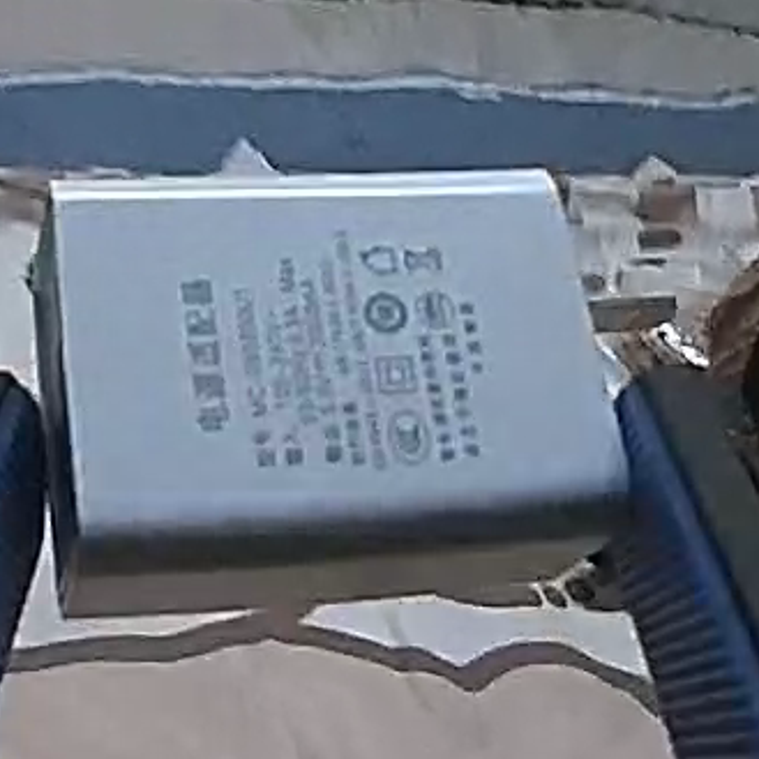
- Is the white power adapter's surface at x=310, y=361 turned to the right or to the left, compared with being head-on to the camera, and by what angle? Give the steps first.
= Normal (right, down, forward): (0.20, -0.33, -0.92)
Result: to the right by 10 degrees
